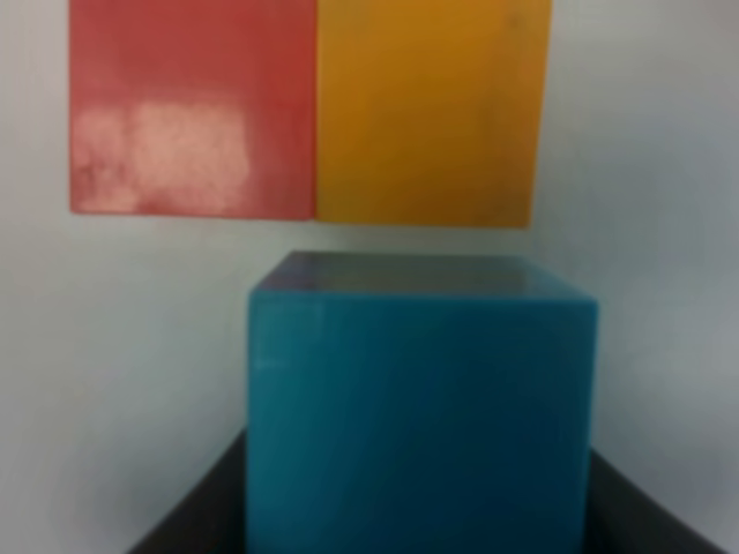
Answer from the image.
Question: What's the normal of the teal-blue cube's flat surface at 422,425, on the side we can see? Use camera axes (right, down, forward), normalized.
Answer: (0.03, 0.20, -0.98)

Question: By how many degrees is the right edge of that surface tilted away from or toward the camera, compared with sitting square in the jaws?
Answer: 0°

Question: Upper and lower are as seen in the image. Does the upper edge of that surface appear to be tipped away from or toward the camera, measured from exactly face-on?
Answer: toward the camera

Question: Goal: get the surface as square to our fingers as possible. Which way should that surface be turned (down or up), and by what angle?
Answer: turn it 11° down

